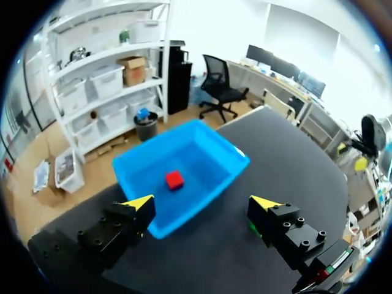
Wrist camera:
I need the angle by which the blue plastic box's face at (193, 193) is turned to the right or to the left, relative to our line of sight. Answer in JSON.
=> {"direction": "right", "degrees": 7}
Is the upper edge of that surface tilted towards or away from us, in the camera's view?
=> away
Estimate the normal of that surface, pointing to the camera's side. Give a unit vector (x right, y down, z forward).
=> (0.14, -0.66, -0.74)
